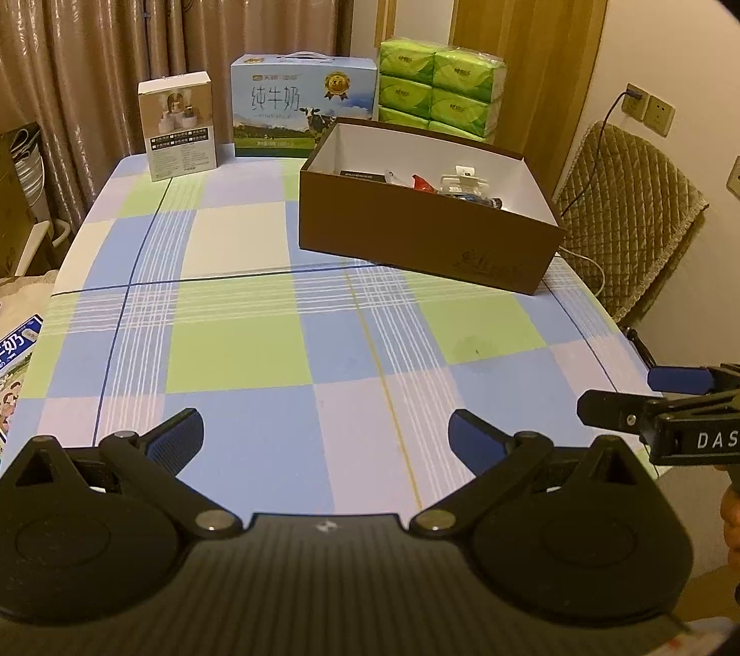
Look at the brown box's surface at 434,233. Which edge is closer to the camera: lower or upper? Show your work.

Normal (right, down, forward): (-0.14, 0.73, -0.67)
Result: the upper edge

